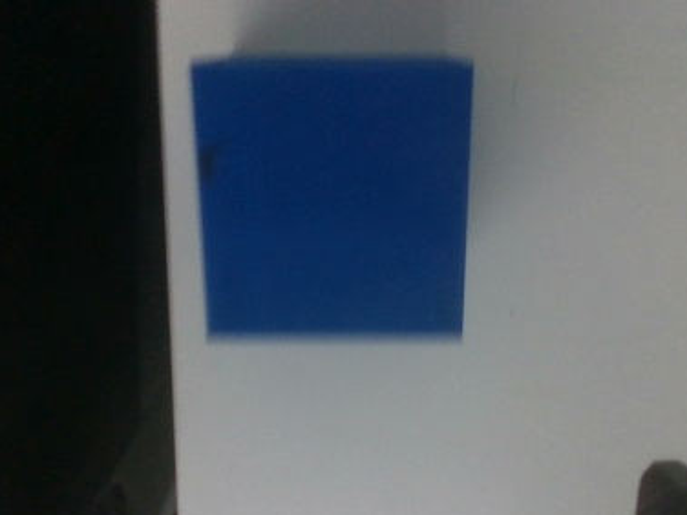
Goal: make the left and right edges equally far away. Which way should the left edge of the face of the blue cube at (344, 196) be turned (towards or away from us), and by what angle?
Turn it 2 degrees towards us.
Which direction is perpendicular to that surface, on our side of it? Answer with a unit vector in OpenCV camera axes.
(-0.04, 0.18, -0.98)
